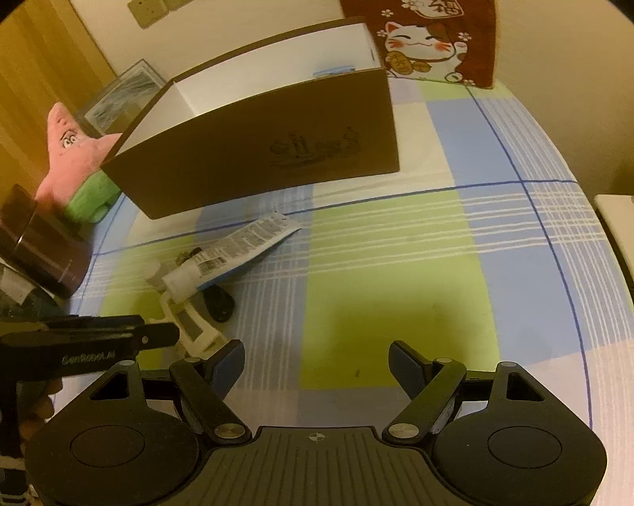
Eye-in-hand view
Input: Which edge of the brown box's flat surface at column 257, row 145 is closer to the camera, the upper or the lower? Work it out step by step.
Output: Normal (right, down, forward): [-0.05, 0.85, -0.52]
Result: upper
